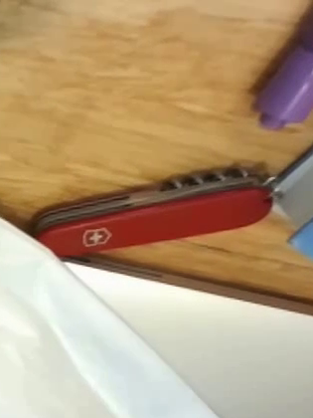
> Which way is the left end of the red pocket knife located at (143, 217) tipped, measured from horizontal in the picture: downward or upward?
Downward.
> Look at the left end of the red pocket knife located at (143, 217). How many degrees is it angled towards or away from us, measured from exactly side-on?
11 degrees towards us.
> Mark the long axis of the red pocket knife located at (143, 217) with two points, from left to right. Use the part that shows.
(32, 240) and (271, 189)
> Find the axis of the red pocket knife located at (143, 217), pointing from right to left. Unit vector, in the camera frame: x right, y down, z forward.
[-0.96, 0.18, -0.21]
